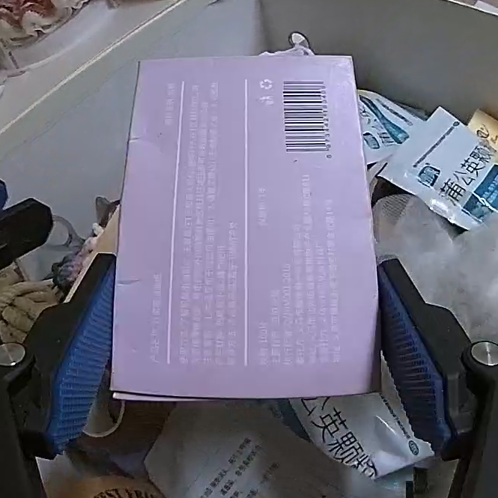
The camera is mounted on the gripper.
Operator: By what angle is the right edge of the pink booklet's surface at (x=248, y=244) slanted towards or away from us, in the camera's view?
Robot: Towards by 2°
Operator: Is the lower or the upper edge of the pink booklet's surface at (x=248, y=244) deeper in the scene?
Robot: Upper
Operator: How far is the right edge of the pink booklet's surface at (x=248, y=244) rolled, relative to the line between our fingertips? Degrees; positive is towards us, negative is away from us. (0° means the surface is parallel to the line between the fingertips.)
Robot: 3
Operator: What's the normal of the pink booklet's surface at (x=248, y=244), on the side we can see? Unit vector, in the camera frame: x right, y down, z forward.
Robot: (-0.04, -0.24, -0.97)
